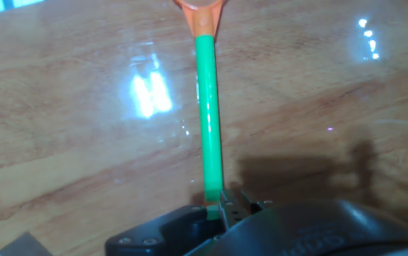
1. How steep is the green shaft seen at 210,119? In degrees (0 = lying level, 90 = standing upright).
2°
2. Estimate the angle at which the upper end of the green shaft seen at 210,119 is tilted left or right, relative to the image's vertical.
left by 3°
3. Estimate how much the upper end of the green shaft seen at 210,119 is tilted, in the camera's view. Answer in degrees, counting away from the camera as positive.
3
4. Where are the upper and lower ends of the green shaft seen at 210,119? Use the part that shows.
205,35 and 214,202
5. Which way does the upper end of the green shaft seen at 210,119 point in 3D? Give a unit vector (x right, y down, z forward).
(-0.06, -1.00, 0.02)
